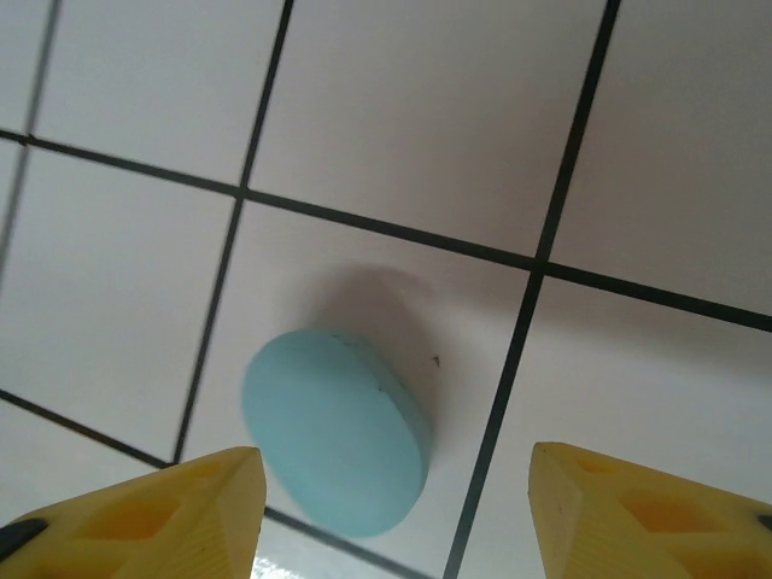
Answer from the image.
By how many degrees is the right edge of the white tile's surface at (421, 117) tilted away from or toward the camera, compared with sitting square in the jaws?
Toward by 14°
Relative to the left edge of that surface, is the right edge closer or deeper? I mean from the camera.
Closer
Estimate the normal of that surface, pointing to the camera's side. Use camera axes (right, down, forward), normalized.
[-0.26, -0.02, -0.97]
